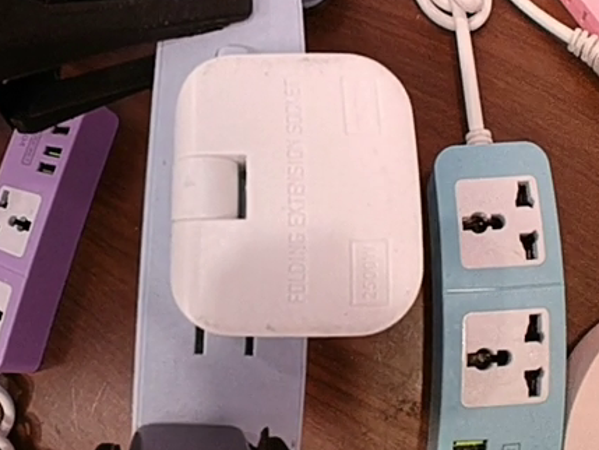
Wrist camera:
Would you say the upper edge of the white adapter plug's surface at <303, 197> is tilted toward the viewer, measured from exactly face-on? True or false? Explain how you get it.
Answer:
Normal (right, down, forward): (0.07, -0.16, -0.98)
Result: False
